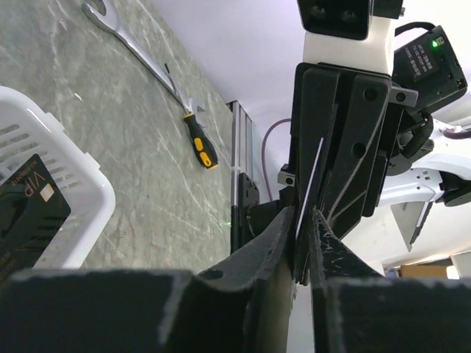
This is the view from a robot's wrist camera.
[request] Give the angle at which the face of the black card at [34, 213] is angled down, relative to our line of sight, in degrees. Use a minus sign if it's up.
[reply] 0
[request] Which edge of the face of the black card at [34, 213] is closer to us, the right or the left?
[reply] Left
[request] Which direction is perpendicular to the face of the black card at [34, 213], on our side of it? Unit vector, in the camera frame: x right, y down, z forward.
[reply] x=0.97, y=-0.03, z=-0.24
